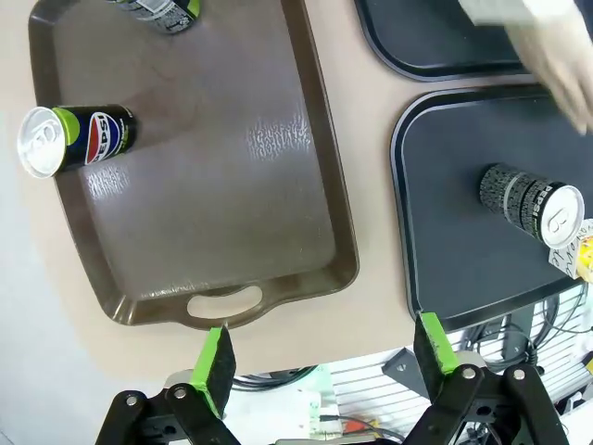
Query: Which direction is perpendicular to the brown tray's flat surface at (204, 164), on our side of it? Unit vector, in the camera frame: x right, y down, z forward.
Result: (0.00, 0.30, -0.96)
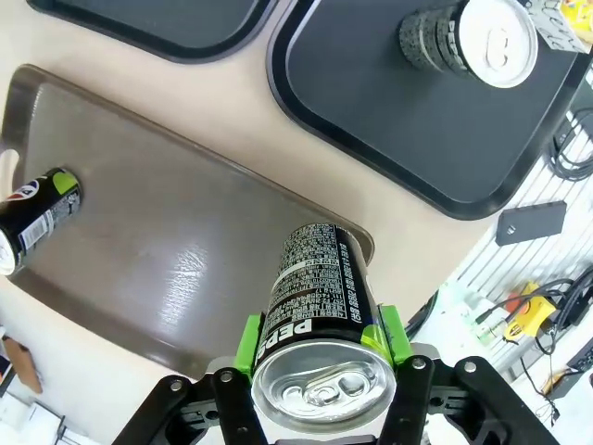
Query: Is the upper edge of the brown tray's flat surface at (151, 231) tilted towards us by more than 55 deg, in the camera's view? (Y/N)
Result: N
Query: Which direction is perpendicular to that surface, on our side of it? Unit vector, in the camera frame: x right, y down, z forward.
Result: (0.01, 0.47, -0.88)
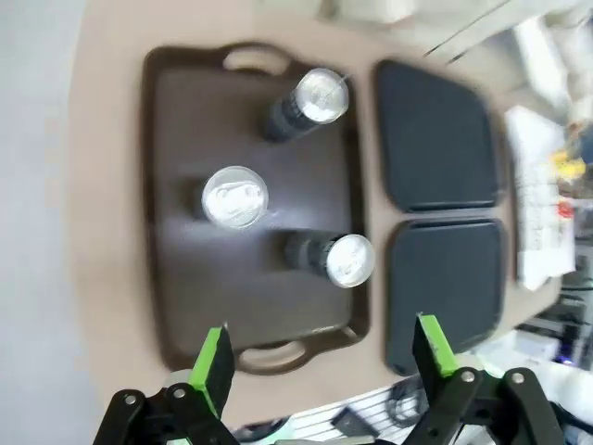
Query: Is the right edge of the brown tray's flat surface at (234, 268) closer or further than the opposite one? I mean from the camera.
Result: further
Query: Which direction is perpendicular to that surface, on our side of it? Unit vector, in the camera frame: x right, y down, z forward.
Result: (0.41, 0.03, -0.91)
